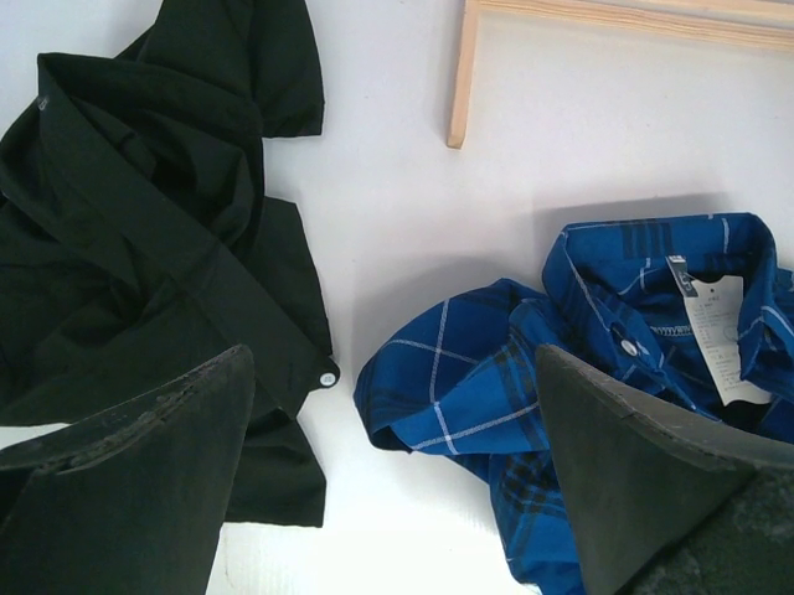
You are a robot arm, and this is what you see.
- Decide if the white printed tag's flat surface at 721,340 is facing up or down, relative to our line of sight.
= Up
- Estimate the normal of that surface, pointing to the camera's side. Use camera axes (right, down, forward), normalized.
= [-0.11, -0.33, -0.94]
